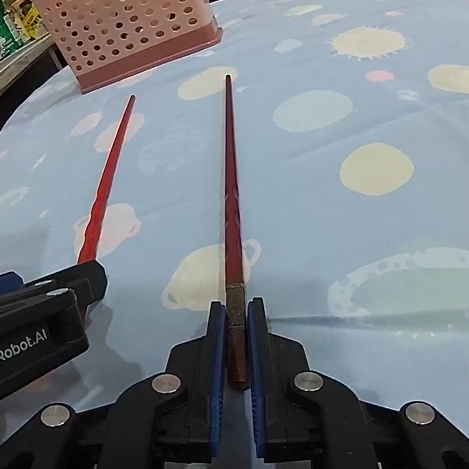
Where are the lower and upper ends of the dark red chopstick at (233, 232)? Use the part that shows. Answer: (239, 389) and (227, 75)
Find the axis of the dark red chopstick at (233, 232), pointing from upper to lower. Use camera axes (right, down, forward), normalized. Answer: [0.03, 0.72, -0.69]
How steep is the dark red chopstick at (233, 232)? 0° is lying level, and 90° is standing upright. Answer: 2°
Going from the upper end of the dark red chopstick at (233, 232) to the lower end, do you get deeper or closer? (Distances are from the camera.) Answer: closer
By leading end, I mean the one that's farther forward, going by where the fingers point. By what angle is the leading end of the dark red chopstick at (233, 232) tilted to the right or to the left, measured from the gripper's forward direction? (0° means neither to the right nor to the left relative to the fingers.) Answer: left by 2°
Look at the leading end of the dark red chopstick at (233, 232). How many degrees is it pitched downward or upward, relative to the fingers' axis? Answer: up by 30°
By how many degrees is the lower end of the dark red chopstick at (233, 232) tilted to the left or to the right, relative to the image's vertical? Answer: right by 2°
